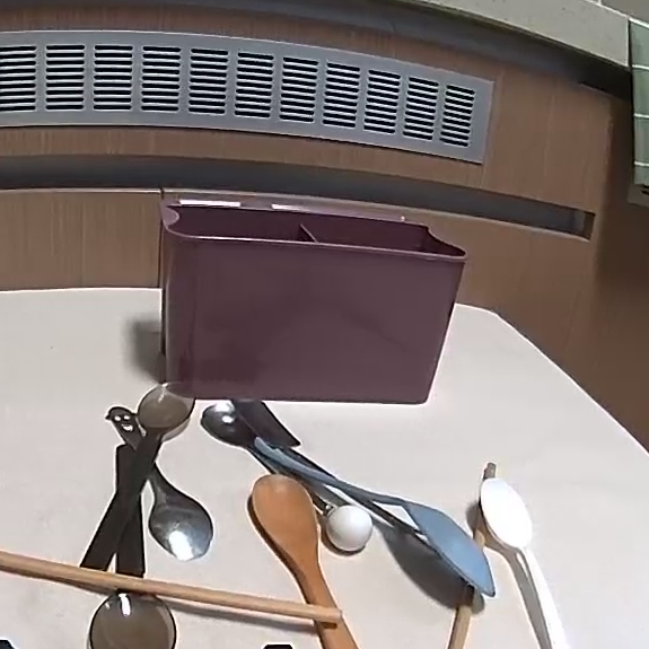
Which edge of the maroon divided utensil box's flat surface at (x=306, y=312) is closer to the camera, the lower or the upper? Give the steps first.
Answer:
Normal (right, down, forward): x=0.20, y=0.40, z=-0.89
Result: The upper edge
